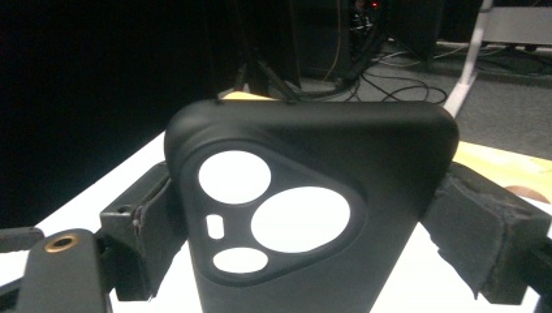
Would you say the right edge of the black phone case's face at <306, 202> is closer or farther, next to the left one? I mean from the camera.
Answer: farther
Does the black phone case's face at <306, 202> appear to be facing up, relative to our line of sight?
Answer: no
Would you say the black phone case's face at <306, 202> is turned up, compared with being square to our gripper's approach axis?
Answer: no
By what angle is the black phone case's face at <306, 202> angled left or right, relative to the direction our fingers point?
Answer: 5° right
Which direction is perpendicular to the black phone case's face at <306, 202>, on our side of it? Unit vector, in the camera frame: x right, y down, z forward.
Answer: x=0.09, y=0.49, z=-0.86
